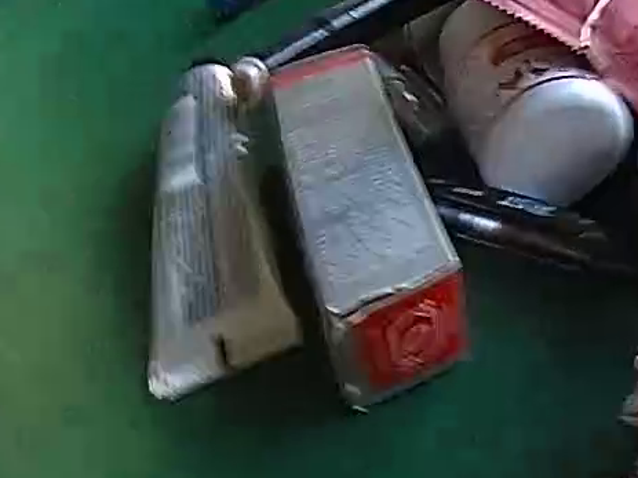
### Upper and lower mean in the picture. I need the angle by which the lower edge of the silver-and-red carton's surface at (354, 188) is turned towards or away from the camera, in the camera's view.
Towards by 51°

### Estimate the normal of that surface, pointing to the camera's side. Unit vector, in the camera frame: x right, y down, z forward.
[-0.11, -0.73, -0.67]

